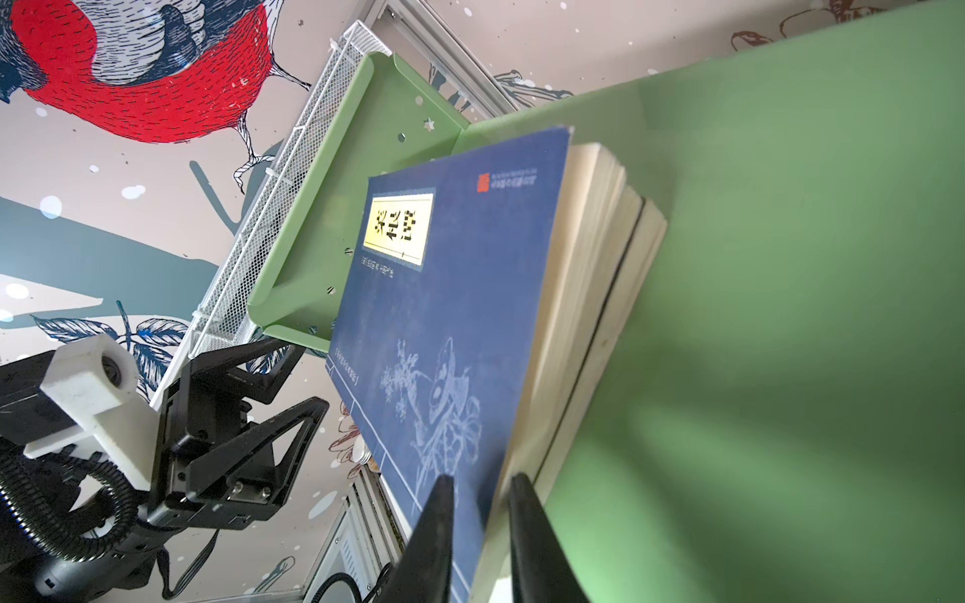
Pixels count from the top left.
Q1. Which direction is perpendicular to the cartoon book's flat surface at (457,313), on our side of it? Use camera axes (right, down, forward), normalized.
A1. [-0.79, -0.14, -0.59]

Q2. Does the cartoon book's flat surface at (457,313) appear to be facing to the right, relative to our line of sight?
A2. No

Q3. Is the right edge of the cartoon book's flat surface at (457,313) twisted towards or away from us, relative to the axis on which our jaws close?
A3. Towards

